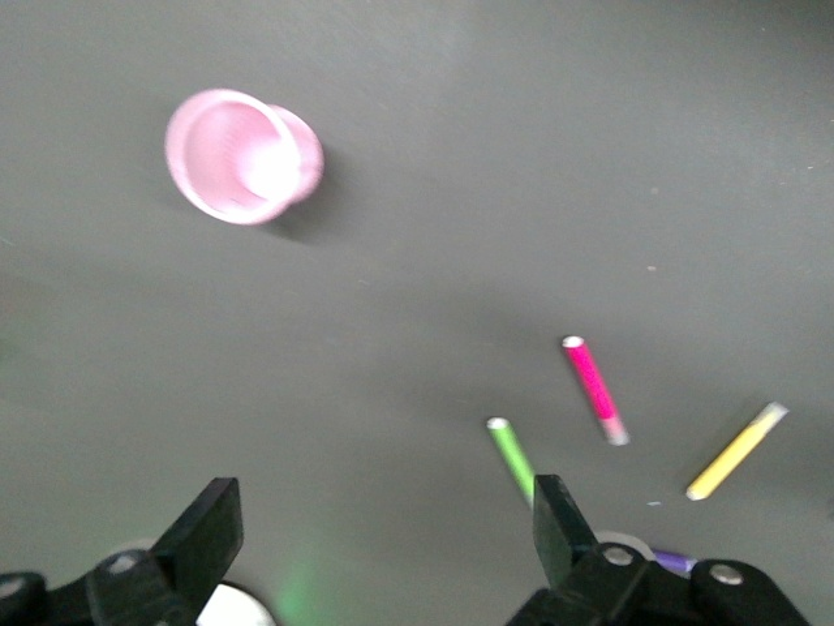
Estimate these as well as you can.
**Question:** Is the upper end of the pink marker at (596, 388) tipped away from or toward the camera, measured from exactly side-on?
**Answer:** Toward the camera

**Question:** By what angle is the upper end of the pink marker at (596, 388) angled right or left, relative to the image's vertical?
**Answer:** 25 degrees left

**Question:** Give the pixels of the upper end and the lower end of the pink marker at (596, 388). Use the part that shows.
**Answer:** (570, 335) and (622, 444)

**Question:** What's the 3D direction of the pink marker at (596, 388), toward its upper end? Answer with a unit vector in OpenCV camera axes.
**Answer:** (-0.48, -0.84, -0.26)

